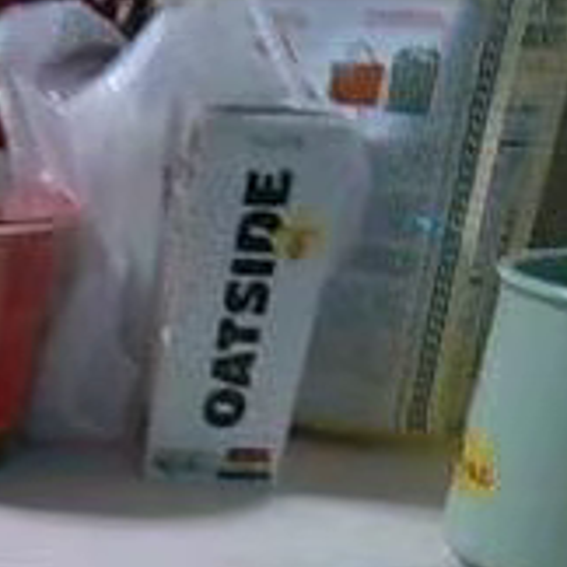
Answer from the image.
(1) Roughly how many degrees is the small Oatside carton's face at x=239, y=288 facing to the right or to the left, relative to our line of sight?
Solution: 9 degrees right.
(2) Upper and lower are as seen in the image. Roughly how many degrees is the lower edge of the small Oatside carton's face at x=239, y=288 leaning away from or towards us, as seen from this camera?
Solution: 17 degrees away.
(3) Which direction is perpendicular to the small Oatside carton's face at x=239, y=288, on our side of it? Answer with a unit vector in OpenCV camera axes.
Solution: (0.17, 0.29, -0.94)
